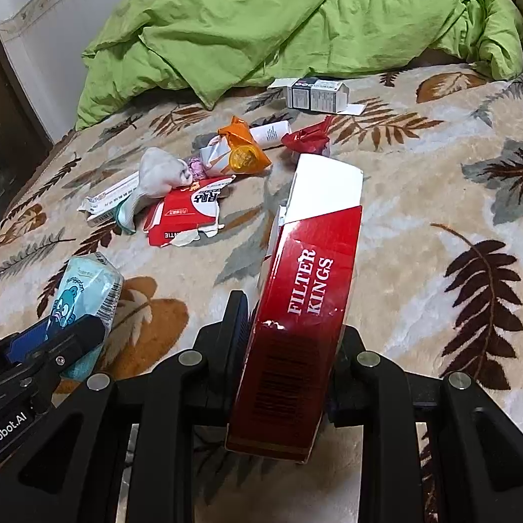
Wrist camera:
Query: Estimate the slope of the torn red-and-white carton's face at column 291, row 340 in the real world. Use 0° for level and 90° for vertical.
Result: 34°
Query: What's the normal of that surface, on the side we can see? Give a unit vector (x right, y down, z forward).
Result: [0.01, -0.16, -0.99]
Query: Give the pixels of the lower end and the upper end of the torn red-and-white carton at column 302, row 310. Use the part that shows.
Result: column 263, row 458 and column 333, row 157
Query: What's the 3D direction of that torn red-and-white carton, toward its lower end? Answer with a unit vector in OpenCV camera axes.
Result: [-0.24, 0.96, -0.17]
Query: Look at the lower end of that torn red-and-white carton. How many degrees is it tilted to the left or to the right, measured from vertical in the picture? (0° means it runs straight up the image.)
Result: to the left by 13°
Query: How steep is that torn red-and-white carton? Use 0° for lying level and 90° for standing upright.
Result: 24°
